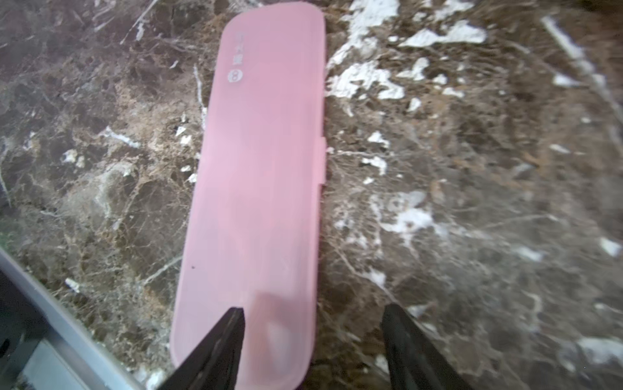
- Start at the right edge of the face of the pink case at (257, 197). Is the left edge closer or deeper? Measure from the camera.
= Deeper
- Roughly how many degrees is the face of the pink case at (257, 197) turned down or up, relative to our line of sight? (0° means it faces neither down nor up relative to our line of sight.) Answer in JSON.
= {"direction": "up", "degrees": 15}
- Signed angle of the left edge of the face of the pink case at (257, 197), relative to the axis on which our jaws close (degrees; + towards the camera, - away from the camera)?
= -11
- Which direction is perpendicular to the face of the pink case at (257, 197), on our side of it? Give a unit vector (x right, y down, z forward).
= x=-0.19, y=-0.25, z=-0.95
